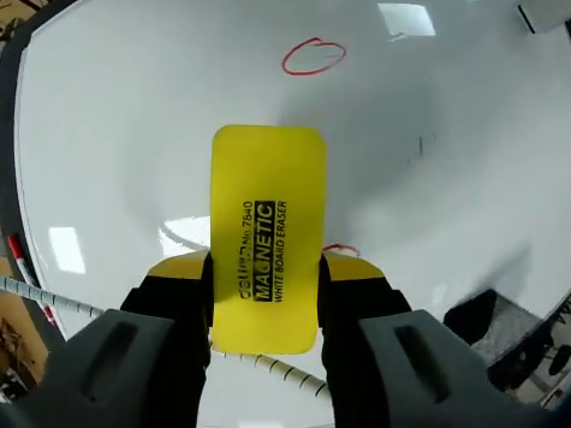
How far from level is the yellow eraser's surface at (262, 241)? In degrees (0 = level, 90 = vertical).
7°

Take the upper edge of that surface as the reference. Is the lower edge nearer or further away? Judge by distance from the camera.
further away

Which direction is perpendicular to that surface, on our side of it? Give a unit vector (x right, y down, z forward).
(0.05, 0.12, -0.99)

